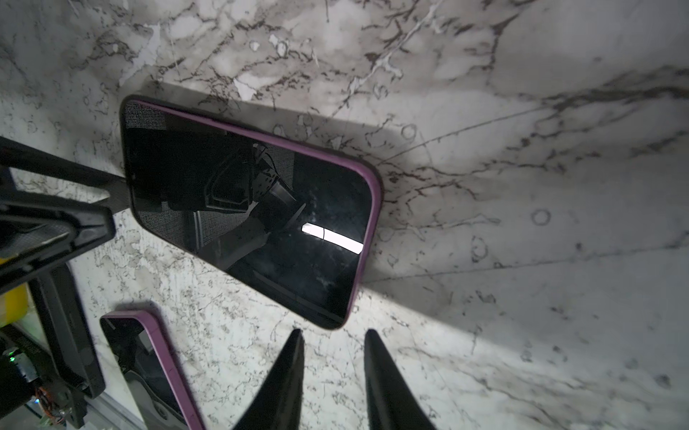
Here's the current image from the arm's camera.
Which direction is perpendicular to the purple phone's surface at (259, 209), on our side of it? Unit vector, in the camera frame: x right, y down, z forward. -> (-0.32, 0.30, -0.90)
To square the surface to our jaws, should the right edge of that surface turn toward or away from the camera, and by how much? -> Turn it away from the camera by 21 deg.
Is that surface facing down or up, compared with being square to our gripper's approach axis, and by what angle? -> Up by 10 deg.
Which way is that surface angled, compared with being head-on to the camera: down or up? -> Down.
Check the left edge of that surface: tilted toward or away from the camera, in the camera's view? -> Away.
